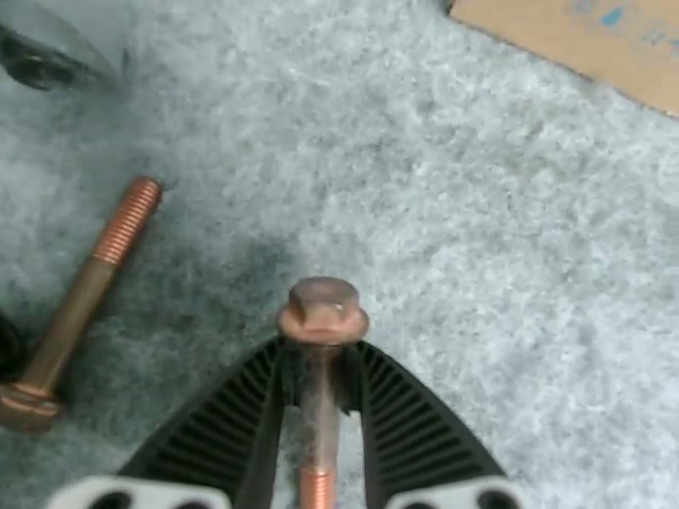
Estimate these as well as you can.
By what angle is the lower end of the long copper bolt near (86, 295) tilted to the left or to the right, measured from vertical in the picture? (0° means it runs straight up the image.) Left by 28 deg
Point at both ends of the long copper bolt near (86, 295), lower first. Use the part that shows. (14, 429) and (150, 178)
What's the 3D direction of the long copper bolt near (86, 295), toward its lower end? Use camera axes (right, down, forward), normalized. x=-0.35, y=0.89, z=-0.29
